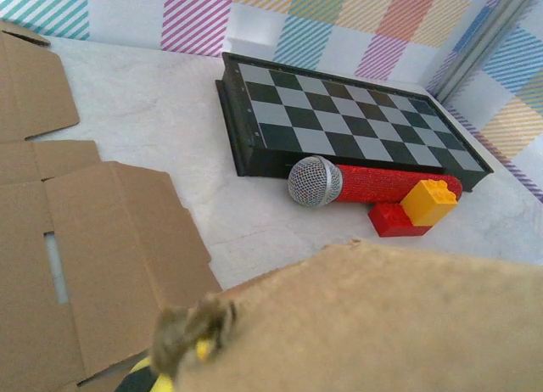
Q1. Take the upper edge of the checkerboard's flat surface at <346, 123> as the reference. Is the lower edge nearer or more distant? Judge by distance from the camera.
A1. nearer

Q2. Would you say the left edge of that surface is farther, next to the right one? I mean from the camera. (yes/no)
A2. no

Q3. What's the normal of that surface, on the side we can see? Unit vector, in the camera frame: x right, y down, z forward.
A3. (0.33, -0.65, -0.69)

